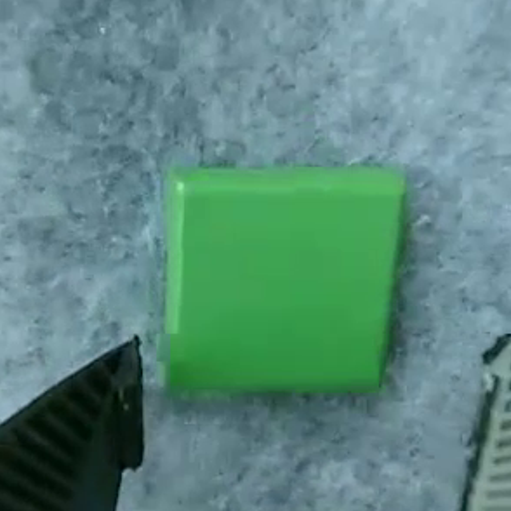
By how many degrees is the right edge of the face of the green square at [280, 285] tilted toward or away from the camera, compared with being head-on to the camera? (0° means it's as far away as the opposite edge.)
5 degrees away

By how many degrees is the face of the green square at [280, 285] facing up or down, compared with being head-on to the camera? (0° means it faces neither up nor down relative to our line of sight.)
21 degrees down

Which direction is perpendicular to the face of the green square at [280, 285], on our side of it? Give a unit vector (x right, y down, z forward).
x=0.05, y=0.32, z=-0.95

